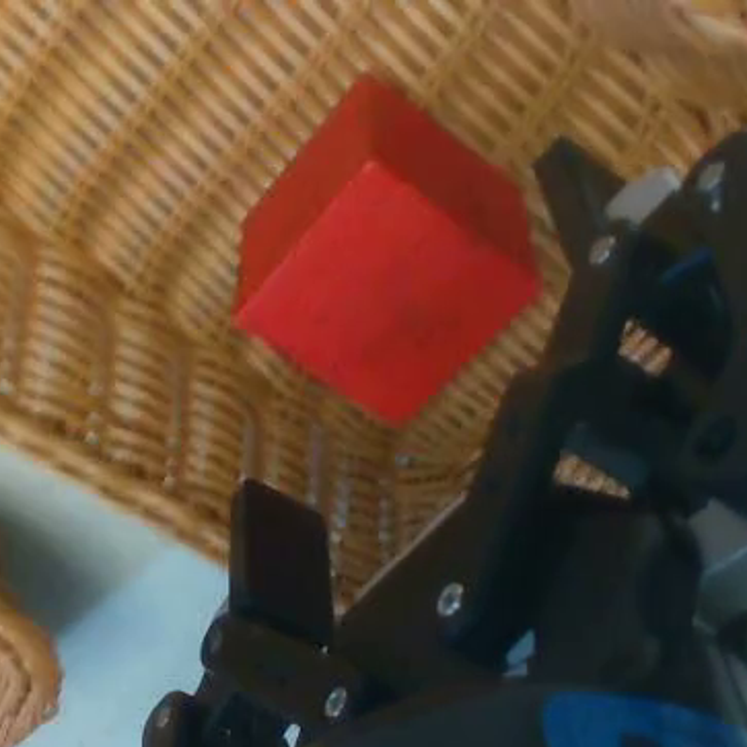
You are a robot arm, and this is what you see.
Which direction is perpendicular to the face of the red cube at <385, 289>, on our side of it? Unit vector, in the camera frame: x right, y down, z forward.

x=0.06, y=0.63, z=-0.77

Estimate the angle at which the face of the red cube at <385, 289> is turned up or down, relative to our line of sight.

Down by 36°

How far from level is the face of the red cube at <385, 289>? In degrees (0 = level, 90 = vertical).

1°

